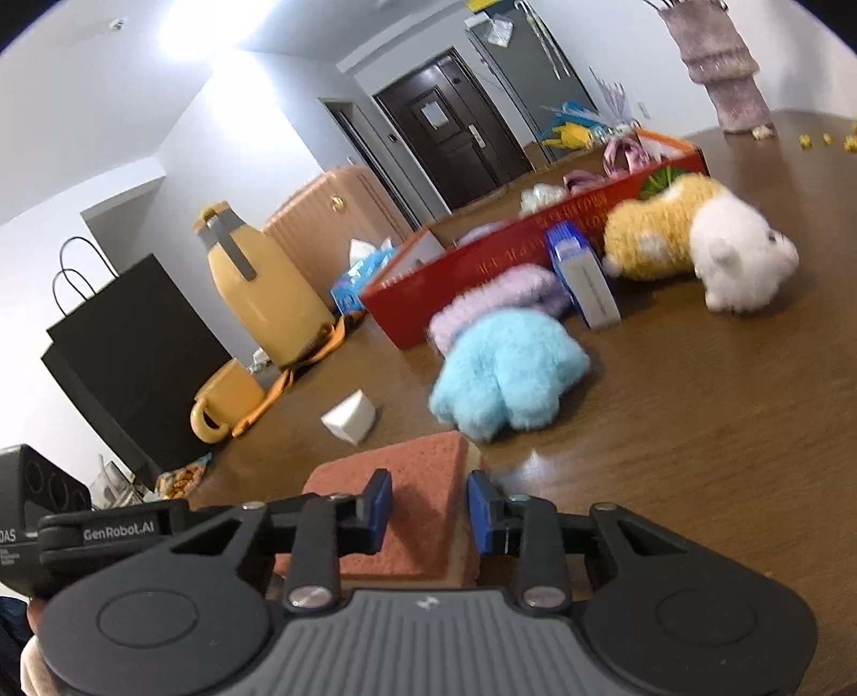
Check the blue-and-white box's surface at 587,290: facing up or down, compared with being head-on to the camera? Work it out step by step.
Normal (right, down, forward): [-0.23, 0.49, -0.84]
Result: down
